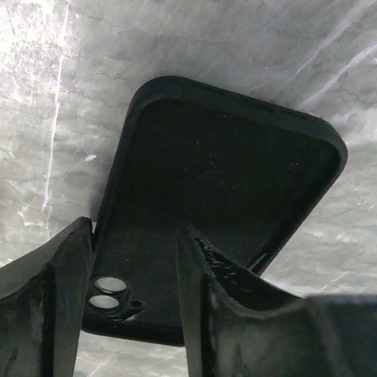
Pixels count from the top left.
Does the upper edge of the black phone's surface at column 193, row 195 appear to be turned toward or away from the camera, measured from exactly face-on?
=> Toward the camera.
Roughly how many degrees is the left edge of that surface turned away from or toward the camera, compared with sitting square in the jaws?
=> Away from the camera by 3°.
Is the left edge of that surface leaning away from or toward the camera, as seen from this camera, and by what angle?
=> Toward the camera by 3°.
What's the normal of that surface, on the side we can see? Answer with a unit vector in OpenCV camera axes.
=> [0.02, 0.66, -0.75]
